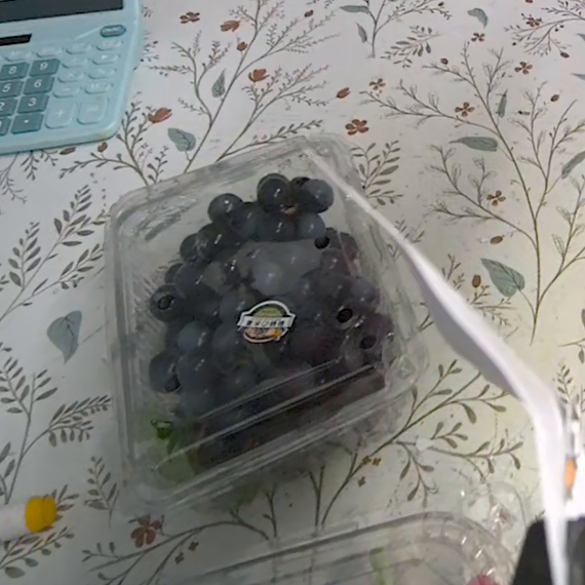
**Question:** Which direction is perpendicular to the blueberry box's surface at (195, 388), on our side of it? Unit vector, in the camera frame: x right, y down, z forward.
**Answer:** (-0.37, -0.54, -0.75)

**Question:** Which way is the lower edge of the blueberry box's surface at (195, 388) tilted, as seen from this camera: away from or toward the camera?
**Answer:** toward the camera

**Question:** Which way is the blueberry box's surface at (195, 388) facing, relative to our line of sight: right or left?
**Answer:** left

